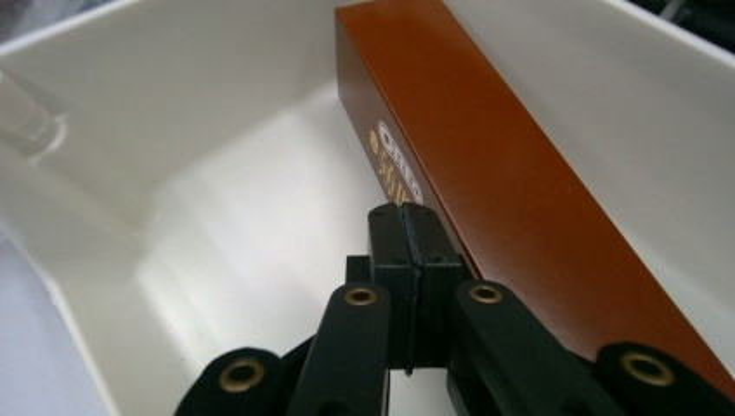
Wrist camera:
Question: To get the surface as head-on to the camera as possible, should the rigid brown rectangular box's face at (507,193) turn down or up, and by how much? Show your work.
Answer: Normal (right, down, forward): [0.02, -0.48, -0.88]
Result: Turn it 33 degrees down

